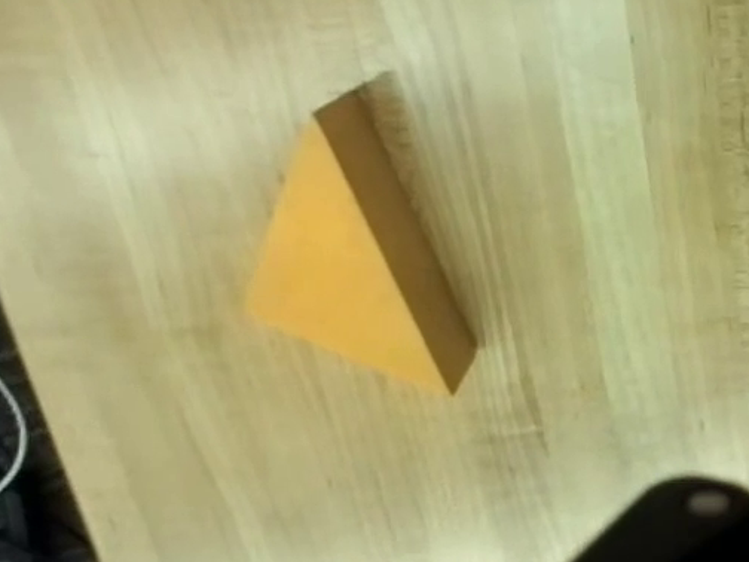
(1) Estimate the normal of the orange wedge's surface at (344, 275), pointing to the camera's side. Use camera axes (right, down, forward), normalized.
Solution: x=-0.29, y=0.35, z=-0.89
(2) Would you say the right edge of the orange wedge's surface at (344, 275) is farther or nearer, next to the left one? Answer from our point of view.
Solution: nearer
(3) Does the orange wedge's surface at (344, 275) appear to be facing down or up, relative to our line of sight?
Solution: down
